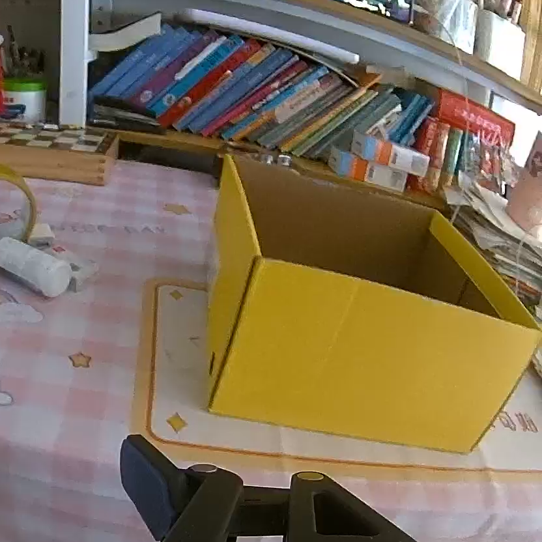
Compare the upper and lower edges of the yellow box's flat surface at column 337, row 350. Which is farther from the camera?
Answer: the lower edge
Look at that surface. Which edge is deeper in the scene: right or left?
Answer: the right edge
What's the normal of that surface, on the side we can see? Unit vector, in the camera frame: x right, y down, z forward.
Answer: [0.13, 0.48, -0.87]
